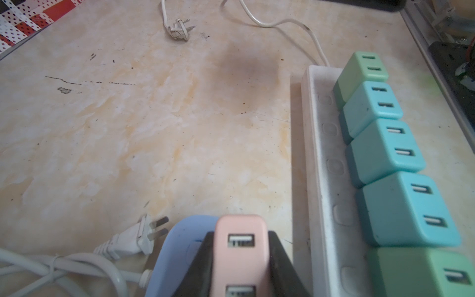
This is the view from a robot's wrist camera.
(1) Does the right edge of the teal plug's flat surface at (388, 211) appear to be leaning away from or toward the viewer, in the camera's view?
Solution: toward
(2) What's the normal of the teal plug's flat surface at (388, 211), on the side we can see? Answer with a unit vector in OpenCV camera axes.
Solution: [-0.99, -0.17, 0.02]
